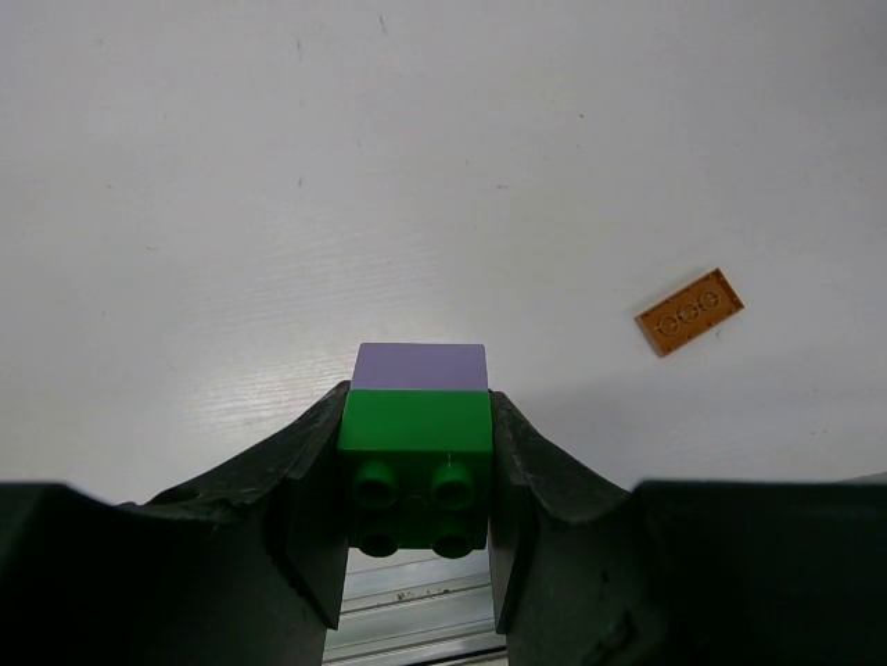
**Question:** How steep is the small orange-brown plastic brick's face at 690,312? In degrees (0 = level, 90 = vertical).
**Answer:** 3°

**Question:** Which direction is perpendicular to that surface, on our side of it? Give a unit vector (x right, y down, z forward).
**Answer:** x=-0.01, y=-0.07, z=-1.00

